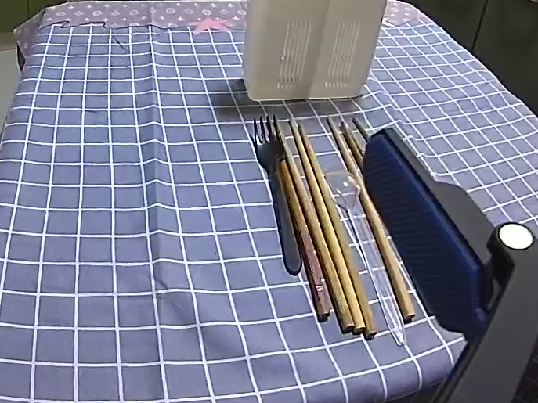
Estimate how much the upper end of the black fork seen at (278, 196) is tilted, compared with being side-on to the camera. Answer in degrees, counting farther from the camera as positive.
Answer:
43
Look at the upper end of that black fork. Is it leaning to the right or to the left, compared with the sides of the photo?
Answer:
To the left.
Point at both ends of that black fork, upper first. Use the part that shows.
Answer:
(260, 117) and (294, 275)
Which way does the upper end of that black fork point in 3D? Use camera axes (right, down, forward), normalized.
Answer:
(-0.15, -0.73, 0.66)
